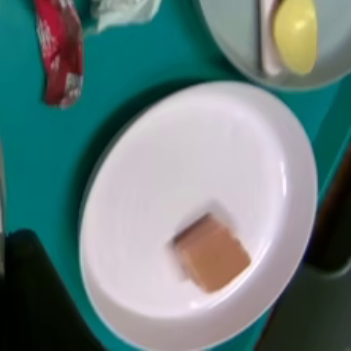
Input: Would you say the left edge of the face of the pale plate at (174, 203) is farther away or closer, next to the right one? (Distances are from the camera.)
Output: closer
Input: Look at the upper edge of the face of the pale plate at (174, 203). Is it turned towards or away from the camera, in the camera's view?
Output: towards
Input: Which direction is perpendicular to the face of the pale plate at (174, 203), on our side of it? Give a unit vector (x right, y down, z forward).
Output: (0.56, 0.32, -0.76)
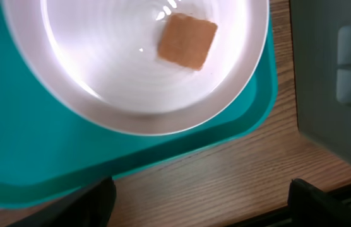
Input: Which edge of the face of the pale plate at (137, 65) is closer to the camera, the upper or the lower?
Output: upper
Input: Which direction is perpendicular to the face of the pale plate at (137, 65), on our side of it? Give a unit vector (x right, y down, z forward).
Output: (0.06, 0.36, -0.93)
